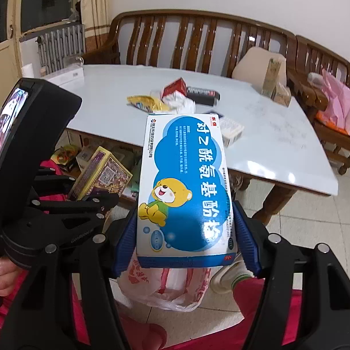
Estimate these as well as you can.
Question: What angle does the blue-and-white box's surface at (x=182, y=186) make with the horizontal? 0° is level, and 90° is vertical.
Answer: 16 degrees

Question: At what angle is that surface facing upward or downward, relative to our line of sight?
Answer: Upward by 21 degrees

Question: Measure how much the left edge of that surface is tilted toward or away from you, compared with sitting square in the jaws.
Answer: Toward me by 1 degree

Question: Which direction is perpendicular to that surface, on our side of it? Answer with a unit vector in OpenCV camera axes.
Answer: x=-0.04, y=-0.42, z=-0.91

